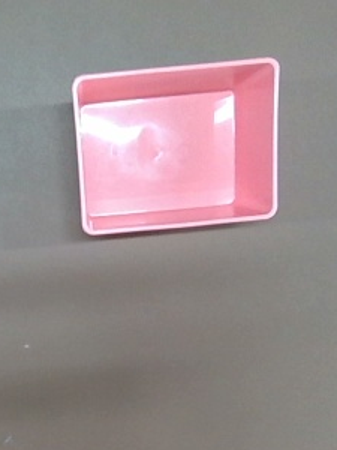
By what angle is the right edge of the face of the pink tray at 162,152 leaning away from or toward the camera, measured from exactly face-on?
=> 12° away from the camera
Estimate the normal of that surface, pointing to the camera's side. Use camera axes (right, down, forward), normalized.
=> [0.22, 0.06, -0.97]
